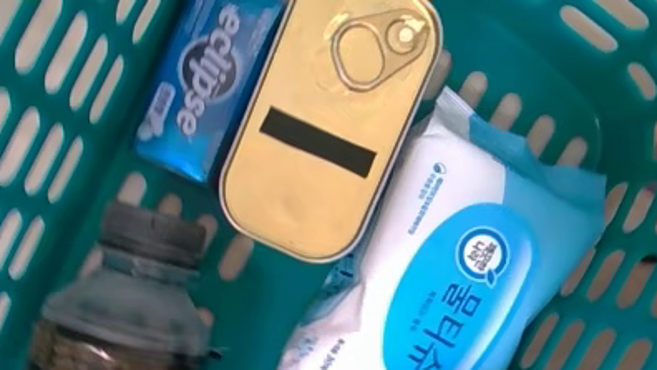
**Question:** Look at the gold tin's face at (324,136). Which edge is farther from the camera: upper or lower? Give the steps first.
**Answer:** Normal (right, down, forward): (0.12, -0.09, -0.99)
Result: The upper edge

